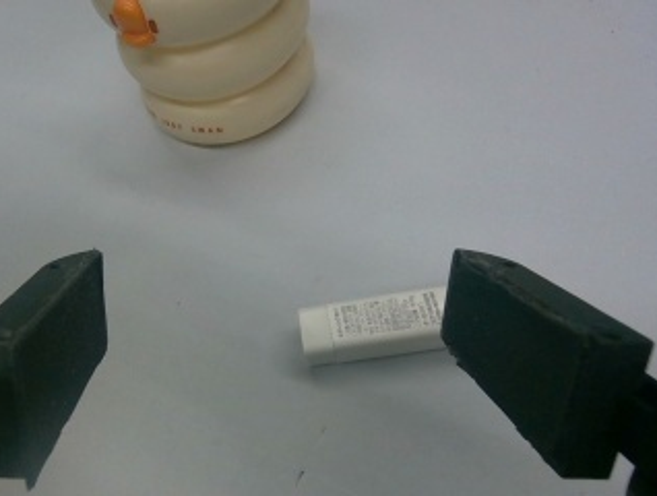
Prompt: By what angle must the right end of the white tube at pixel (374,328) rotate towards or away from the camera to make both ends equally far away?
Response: turn it towards the camera by 6 deg

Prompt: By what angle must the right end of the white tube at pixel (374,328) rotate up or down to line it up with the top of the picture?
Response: turn it down by 10 deg

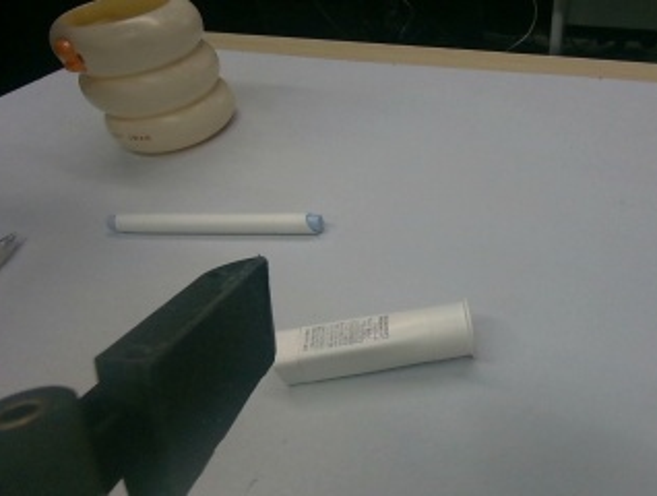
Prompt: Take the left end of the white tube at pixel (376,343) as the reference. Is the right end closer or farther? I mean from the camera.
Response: closer

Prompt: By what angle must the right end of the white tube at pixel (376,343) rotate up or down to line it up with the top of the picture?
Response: turn it down by 9 deg

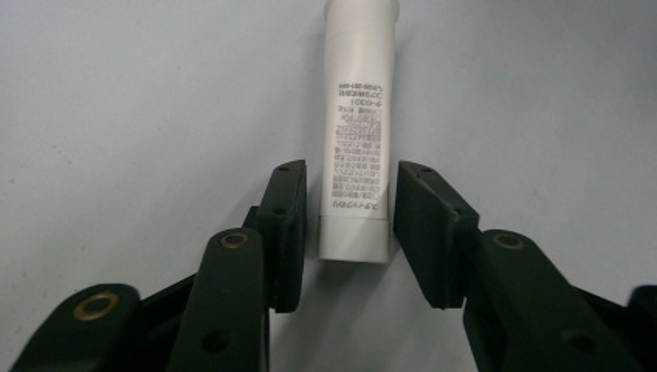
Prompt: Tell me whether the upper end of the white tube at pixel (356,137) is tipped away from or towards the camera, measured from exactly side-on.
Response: away from the camera

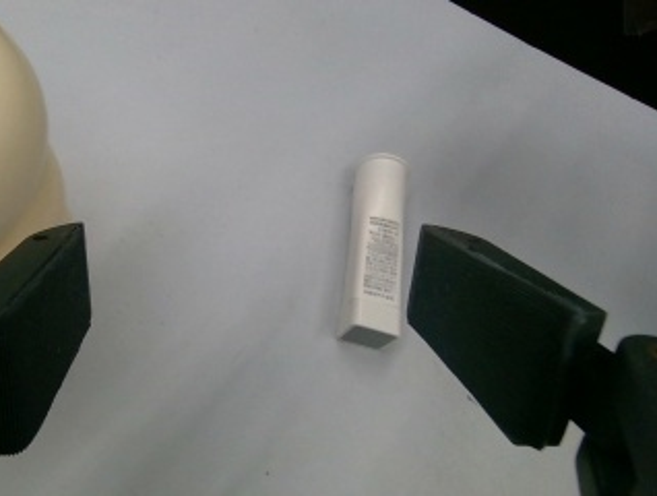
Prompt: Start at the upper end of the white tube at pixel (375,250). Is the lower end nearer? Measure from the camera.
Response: yes

